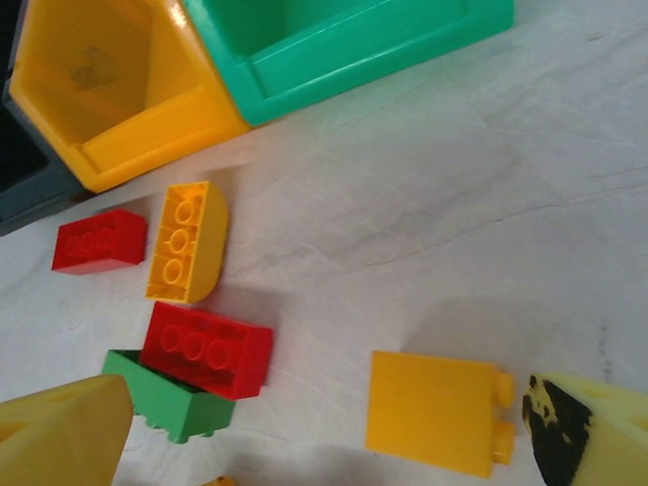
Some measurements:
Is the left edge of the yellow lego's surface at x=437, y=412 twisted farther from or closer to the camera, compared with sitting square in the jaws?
Farther from the camera.

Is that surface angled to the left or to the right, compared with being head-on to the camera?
To the left.

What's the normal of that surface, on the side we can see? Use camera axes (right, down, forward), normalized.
[-0.45, -0.22, -0.86]

